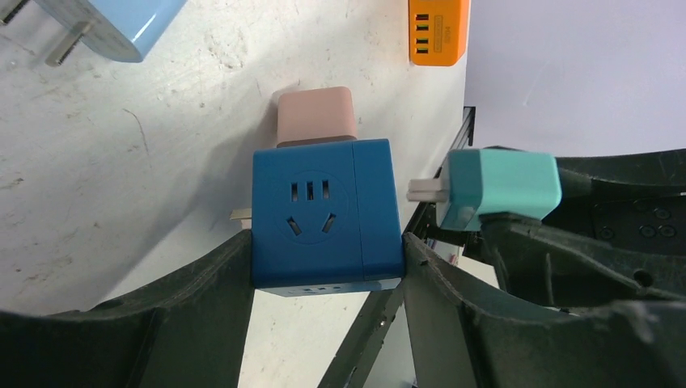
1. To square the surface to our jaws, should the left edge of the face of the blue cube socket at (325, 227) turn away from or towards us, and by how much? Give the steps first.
Normal (right, down, forward): x=-0.06, y=-0.38, z=-0.92
Line between the fingertips: x=1.00, y=0.01, z=-0.01
Result: turn it 3° towards us
